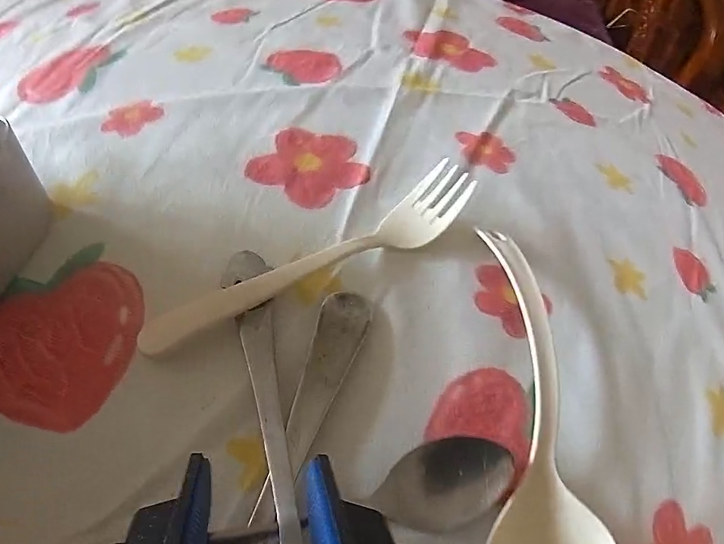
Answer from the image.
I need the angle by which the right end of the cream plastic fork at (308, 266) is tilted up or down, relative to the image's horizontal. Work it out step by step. Ends: right (481, 193); left (136, 346)
Result: 24 deg up
